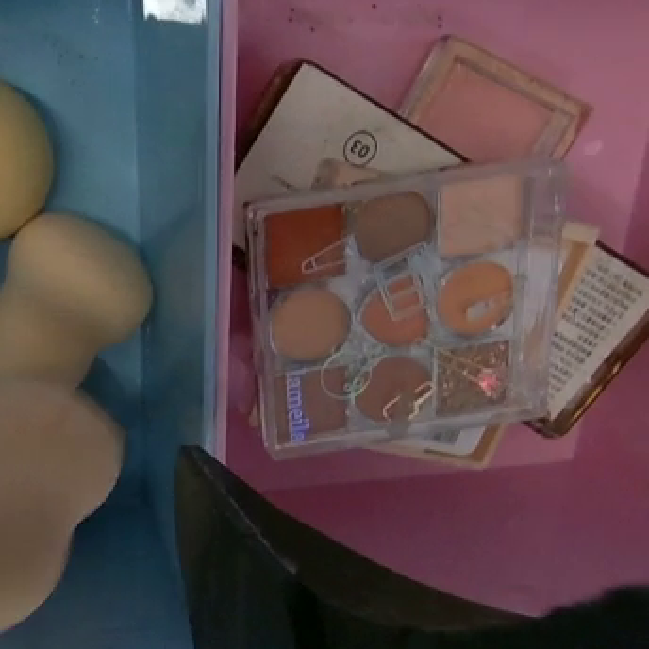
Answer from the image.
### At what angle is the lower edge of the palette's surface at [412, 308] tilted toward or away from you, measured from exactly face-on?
away by 20 degrees

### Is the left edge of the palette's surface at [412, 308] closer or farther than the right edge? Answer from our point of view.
closer

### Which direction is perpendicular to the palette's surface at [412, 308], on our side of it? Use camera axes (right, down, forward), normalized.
(0.34, 0.32, -0.89)

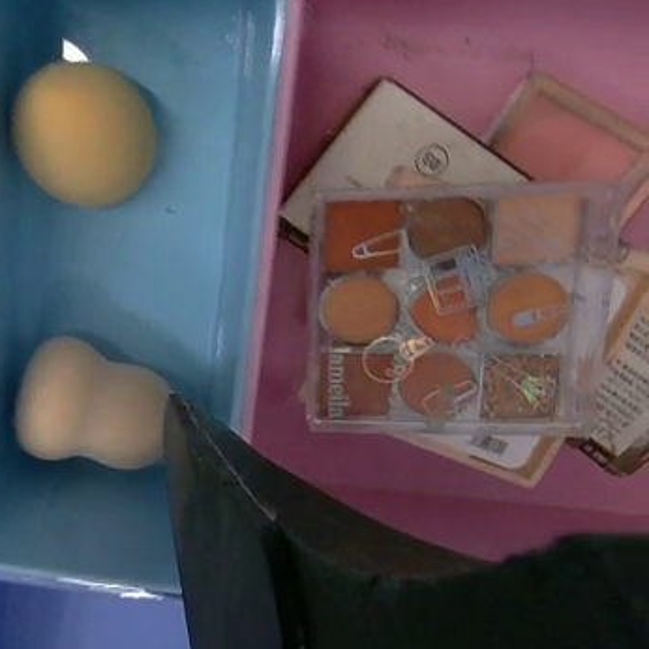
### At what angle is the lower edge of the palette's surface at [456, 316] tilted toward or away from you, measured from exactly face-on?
away by 15 degrees

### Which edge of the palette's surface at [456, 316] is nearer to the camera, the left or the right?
left

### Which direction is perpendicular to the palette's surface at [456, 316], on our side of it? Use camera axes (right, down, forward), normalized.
(0.13, 0.26, -0.96)

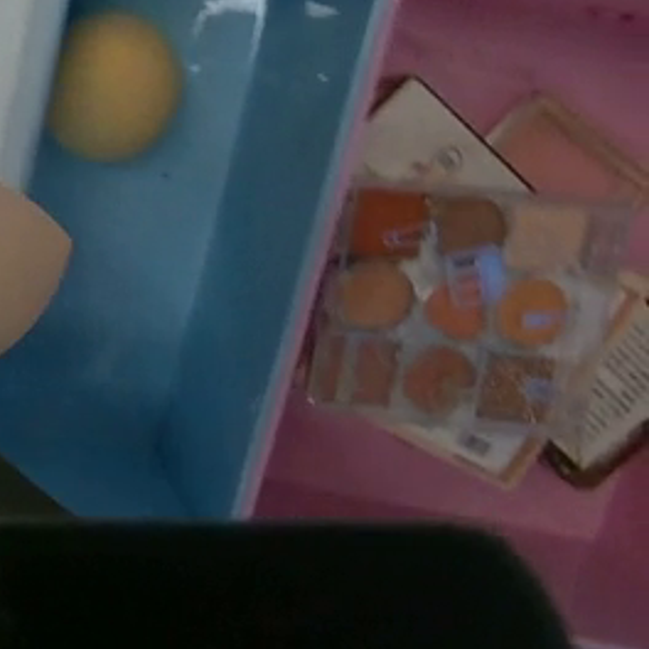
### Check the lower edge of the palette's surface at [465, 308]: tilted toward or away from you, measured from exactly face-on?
away

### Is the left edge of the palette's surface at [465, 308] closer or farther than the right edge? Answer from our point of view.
closer

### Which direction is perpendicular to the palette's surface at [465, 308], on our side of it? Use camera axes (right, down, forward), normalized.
(0.32, 0.23, -0.92)

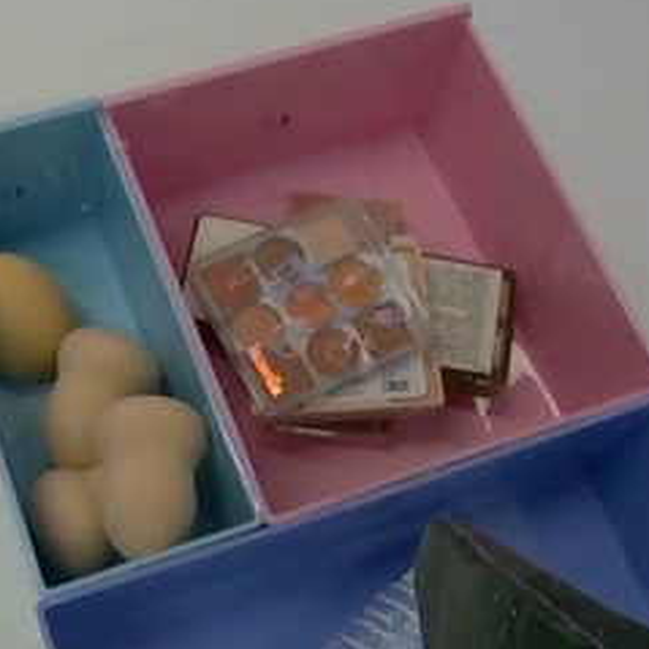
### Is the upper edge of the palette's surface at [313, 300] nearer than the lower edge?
nope

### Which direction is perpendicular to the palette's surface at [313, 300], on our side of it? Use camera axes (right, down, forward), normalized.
(0.15, -0.41, -0.90)

